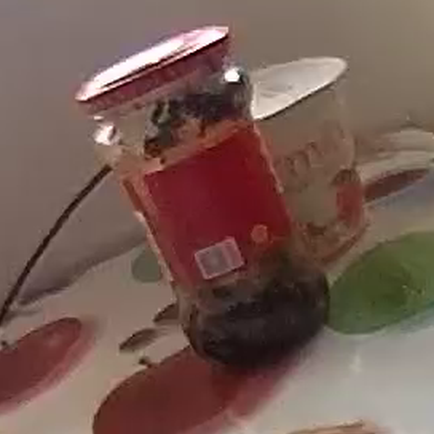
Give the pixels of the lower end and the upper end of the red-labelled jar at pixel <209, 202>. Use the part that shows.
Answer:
<270, 359> and <152, 45>
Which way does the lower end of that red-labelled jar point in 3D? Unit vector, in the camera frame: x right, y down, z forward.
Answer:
(0.35, 0.89, 0.28)
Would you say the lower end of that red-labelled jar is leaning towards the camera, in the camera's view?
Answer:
no
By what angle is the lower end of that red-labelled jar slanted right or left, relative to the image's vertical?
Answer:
21 degrees right
